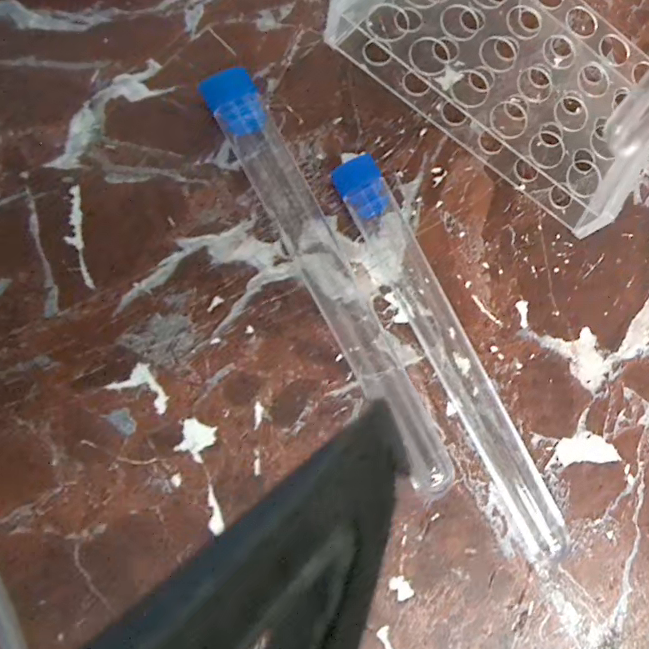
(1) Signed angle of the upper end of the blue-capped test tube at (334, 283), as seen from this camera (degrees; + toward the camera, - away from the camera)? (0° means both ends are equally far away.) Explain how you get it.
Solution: Ends: upper (216, 74); lower (450, 487)
Axis, lower to upper (right, down, forward): x=-0.51, y=-0.86, z=0.03
Result: -4
